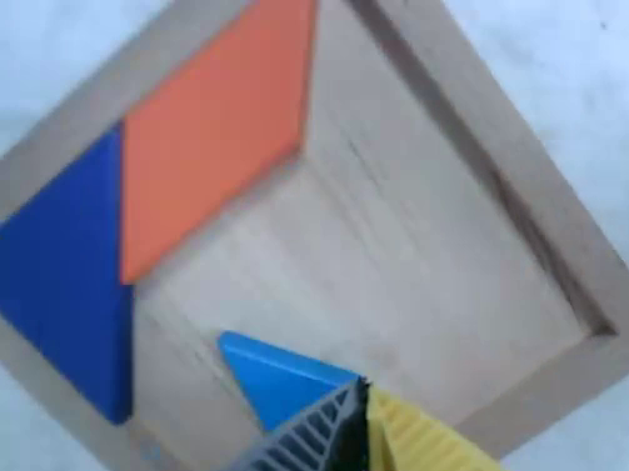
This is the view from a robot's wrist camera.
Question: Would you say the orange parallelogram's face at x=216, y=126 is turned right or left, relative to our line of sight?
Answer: left

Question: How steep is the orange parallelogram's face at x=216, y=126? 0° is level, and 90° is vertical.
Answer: 0 degrees

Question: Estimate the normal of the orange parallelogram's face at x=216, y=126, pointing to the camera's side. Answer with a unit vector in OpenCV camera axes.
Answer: [-0.14, 0.12, -0.98]

